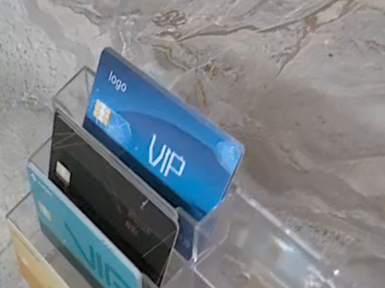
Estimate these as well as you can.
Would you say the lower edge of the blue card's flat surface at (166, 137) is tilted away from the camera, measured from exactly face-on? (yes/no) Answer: Yes.
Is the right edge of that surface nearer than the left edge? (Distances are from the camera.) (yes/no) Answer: Yes.
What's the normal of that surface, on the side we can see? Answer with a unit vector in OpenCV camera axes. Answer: (-0.63, 0.12, -0.76)
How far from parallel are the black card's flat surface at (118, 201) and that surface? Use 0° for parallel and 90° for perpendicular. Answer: 9 deg.
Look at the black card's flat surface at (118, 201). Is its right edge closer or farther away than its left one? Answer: Closer.
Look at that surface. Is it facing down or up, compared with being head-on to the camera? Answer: Down.
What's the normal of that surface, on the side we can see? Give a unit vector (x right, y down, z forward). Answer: (-0.67, 0.25, -0.70)
